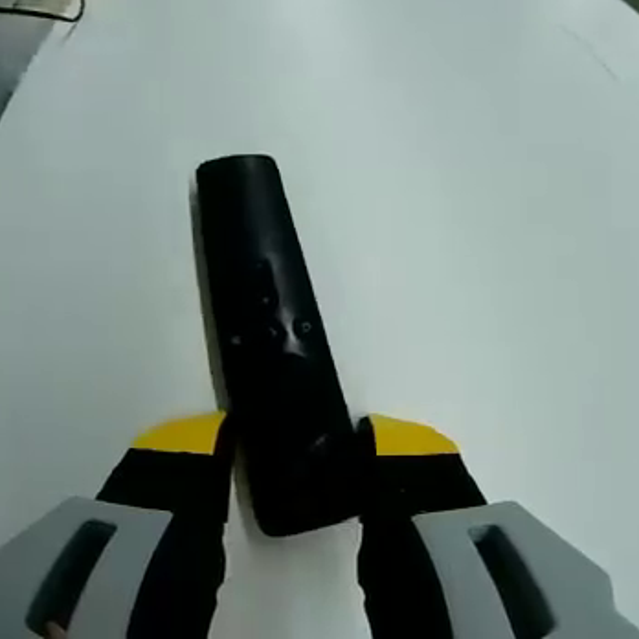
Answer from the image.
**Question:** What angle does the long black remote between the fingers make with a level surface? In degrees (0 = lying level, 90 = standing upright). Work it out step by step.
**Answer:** Ends: upper [229, 157]; lower [317, 529]
Axis, lower to upper (right, down, forward): [-0.27, -0.91, 0.31]
Up: [0.09, -0.33, -0.94]
Result: 1 degree

